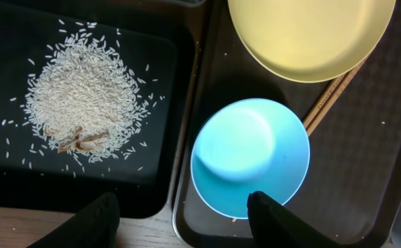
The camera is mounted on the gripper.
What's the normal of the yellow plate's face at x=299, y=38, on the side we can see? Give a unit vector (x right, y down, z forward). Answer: (0.21, 0.18, -0.96)
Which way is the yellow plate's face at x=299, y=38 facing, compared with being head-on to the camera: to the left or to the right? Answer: to the right
